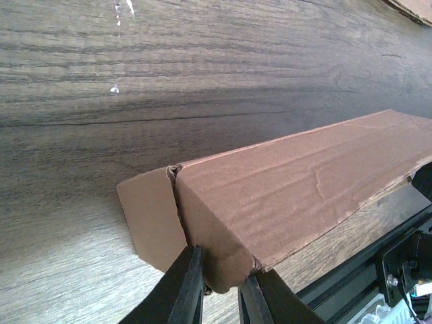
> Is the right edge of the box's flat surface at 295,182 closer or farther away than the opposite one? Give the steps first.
Normal (right, down, forward): x=0.12, y=-0.81, z=-0.58
Result: farther away
